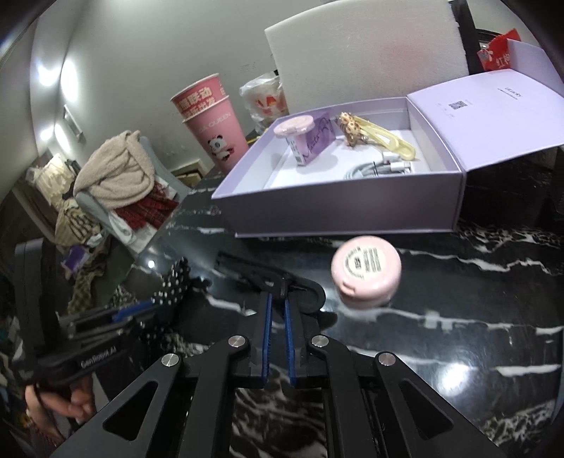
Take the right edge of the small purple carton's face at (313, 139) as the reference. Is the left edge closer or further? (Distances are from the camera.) closer
